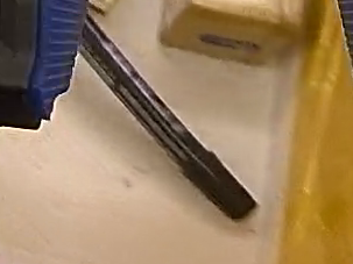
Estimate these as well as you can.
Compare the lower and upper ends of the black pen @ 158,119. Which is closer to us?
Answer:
Upper
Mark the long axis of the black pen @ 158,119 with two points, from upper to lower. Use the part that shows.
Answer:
73,17 and 249,215
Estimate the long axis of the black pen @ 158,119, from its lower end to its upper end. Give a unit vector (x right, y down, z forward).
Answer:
x=-0.62, y=-0.76, z=-0.19
